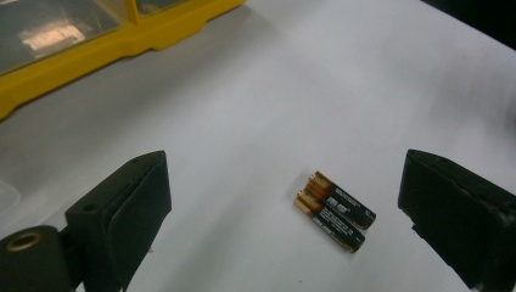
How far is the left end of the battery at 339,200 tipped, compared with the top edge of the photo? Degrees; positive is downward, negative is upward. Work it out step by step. Ends: left 309,178; right 371,224
Result: -36
